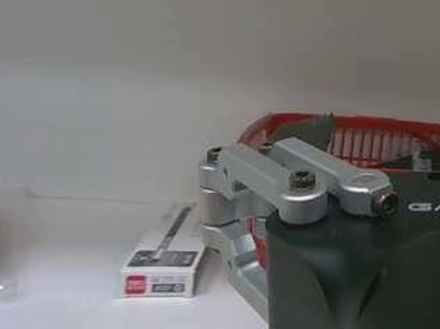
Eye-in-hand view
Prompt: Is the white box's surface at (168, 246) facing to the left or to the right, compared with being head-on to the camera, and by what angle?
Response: 0 degrees

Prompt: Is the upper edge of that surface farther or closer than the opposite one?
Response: farther

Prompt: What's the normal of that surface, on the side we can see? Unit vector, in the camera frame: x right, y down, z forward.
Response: [0.04, -0.95, -0.32]

